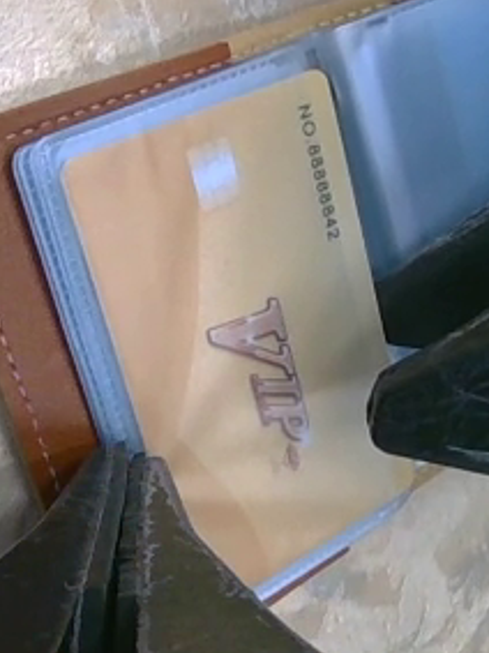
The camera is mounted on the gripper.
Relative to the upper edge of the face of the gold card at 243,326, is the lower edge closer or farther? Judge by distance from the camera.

farther

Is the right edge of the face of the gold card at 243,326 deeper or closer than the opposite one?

deeper

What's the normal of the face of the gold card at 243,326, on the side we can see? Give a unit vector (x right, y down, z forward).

[0.57, 0.14, -0.81]

